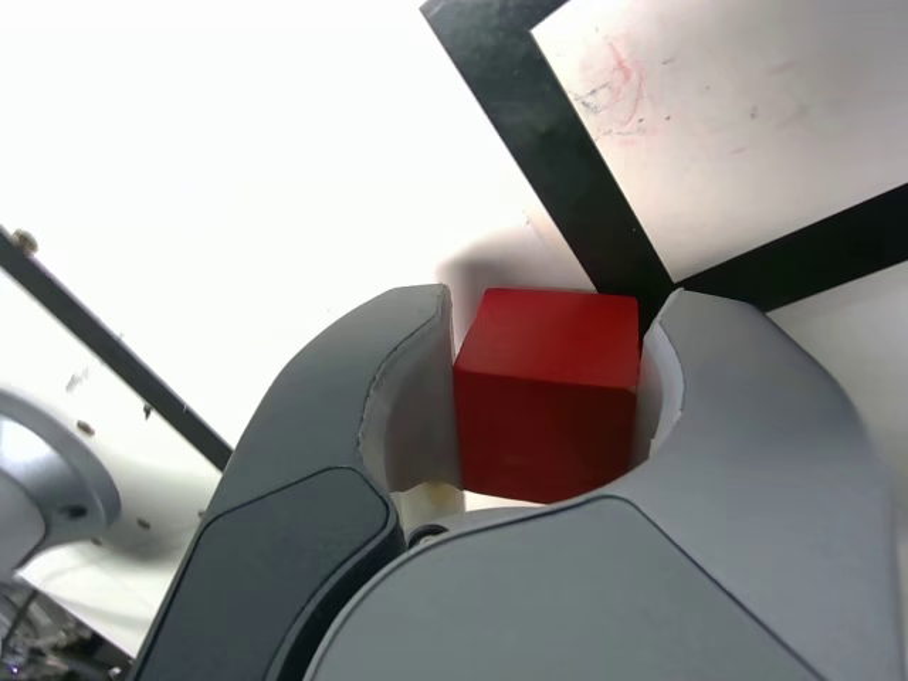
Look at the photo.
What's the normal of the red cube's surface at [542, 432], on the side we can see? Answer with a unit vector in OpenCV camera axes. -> [-0.28, 0.44, -0.85]
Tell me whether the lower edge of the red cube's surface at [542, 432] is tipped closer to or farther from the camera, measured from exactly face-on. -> Farther
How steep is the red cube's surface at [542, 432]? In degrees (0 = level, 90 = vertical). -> 7°
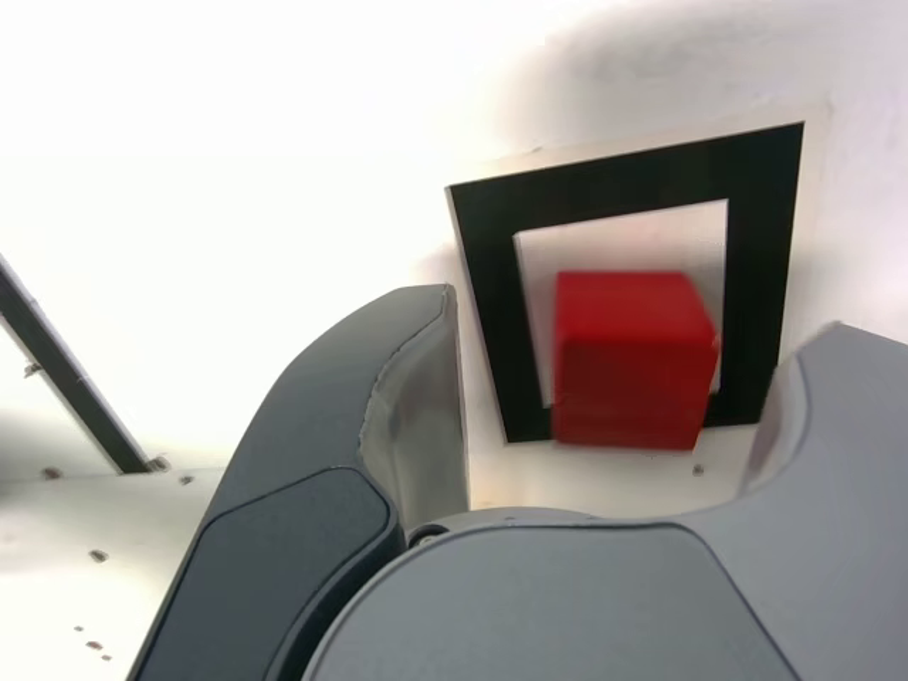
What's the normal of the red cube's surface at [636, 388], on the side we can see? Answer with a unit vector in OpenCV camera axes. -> [-0.15, 0.58, -0.80]
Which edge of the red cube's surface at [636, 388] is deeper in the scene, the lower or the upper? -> Lower
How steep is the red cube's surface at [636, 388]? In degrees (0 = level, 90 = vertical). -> 3°
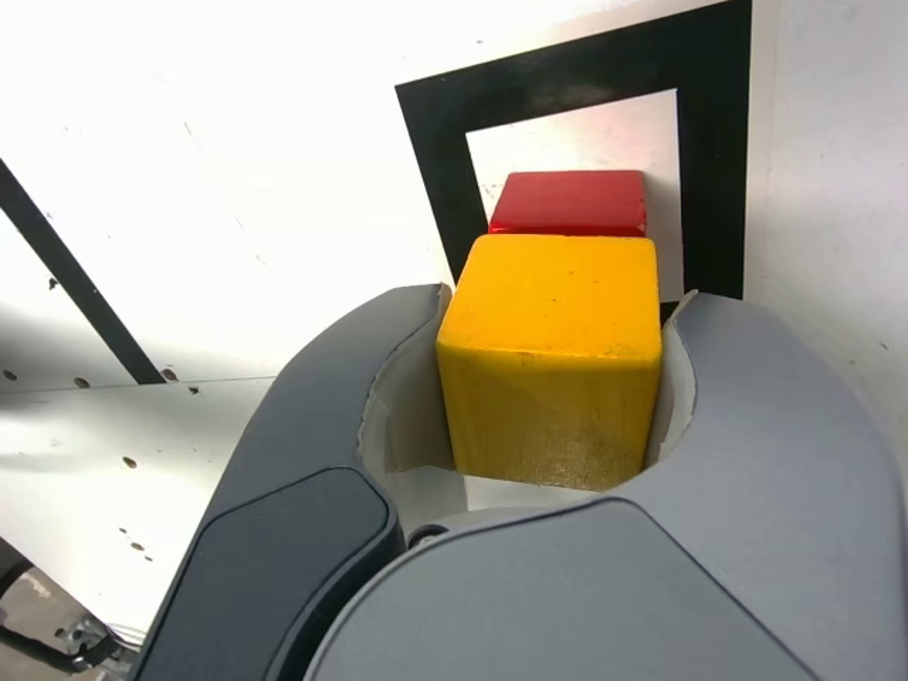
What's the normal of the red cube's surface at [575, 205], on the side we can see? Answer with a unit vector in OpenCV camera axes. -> [-0.11, -0.79, -0.60]
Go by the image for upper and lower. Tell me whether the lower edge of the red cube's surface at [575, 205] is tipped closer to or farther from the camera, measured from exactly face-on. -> Closer
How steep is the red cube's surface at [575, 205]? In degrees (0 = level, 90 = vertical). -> 90°
